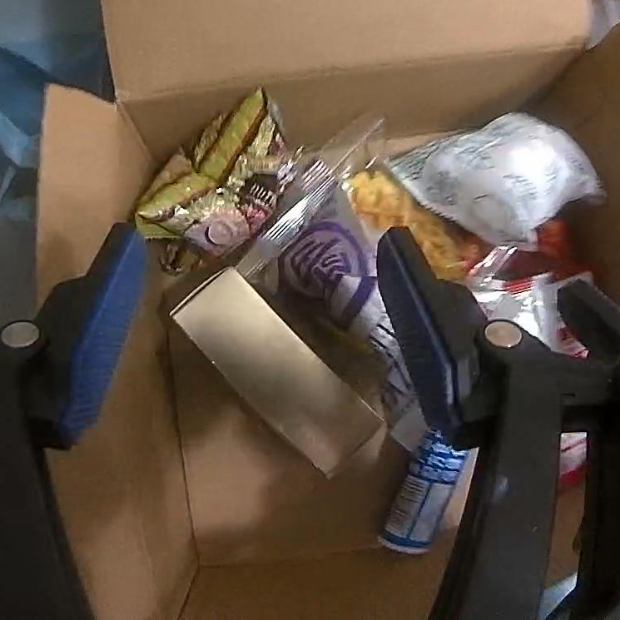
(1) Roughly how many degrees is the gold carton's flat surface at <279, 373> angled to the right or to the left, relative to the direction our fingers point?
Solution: 3° left
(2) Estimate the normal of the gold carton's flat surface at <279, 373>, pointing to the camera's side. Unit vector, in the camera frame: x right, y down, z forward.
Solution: x=0.08, y=-0.06, z=-1.00
